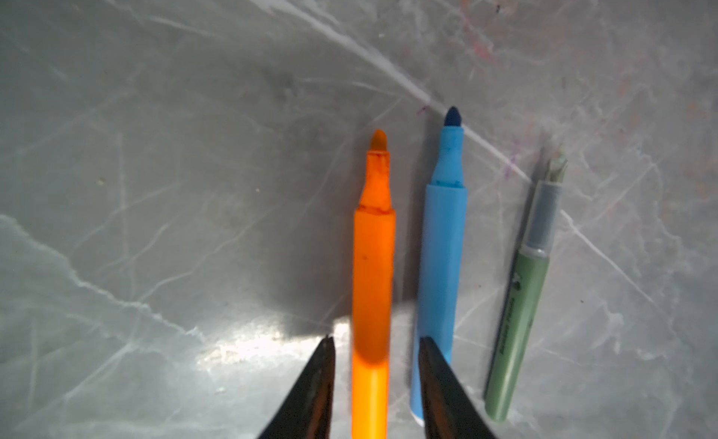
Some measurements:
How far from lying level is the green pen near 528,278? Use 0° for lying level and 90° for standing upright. 4 degrees
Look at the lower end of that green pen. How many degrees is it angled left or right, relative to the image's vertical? 14 degrees left
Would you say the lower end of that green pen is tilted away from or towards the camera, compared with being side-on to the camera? away
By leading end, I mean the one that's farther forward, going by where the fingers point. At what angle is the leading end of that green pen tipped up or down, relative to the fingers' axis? 69 degrees up
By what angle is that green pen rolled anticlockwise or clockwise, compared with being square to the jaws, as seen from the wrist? 12 degrees clockwise
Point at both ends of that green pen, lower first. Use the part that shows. 493,419 and 560,147
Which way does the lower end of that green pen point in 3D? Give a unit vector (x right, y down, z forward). [-0.19, 0.97, 0.15]
